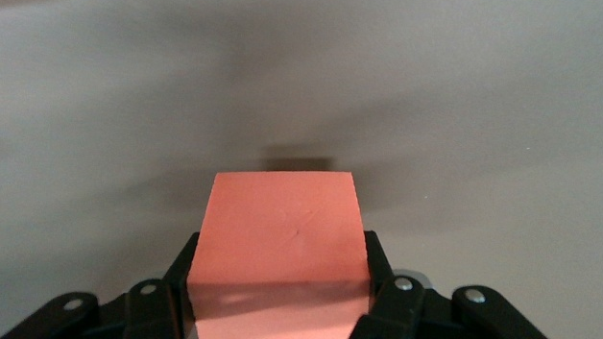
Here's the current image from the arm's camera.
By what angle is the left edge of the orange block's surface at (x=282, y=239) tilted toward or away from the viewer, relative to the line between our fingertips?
Away by 2°.
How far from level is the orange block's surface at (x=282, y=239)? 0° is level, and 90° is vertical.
88°.
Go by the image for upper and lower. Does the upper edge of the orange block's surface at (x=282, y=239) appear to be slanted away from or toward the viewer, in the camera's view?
Away.
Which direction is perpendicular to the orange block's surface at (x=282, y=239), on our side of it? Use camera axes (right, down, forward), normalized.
[-0.06, -0.81, -0.59]
